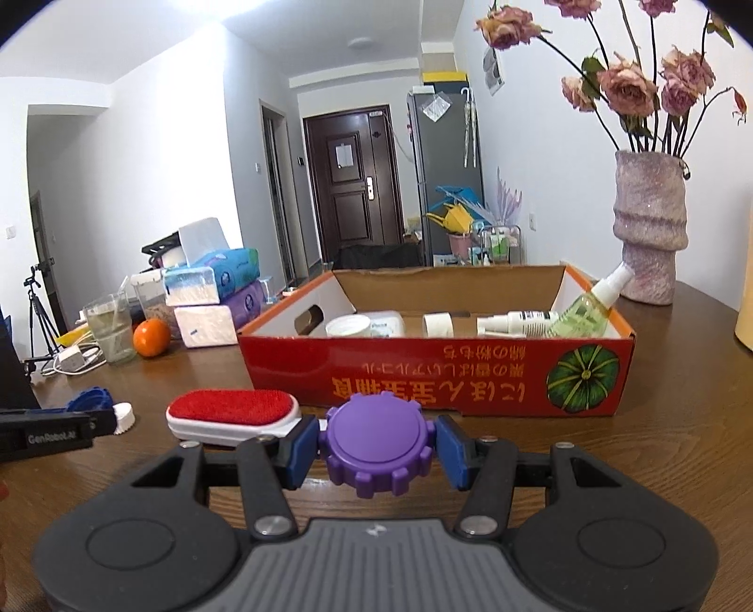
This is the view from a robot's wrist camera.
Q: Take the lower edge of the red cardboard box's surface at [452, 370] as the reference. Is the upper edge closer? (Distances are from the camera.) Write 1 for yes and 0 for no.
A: 1
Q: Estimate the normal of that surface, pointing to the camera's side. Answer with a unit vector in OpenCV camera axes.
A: x=-0.26, y=0.38, z=-0.89
